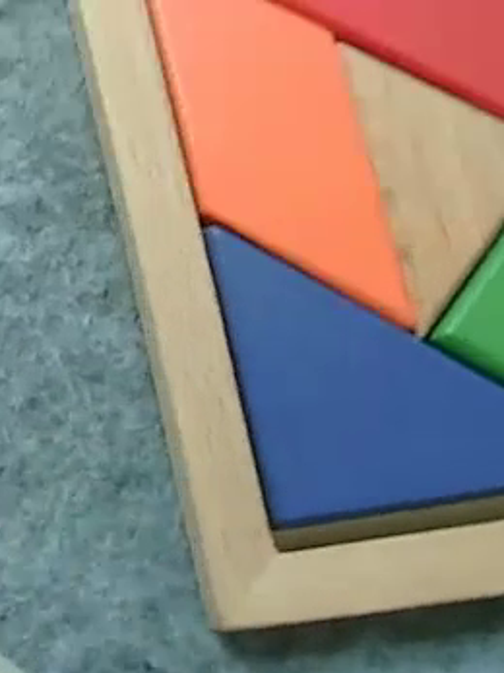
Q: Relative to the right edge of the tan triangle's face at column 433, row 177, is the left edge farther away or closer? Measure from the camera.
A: closer
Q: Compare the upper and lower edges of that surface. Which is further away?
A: upper
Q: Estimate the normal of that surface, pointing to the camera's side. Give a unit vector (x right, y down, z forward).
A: (0.25, -0.29, -0.92)
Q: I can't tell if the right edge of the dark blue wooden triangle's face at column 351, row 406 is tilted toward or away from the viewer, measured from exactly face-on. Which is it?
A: away
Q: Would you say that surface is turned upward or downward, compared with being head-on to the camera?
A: up
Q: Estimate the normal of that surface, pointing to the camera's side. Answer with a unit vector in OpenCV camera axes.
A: (0.24, -0.27, -0.93)
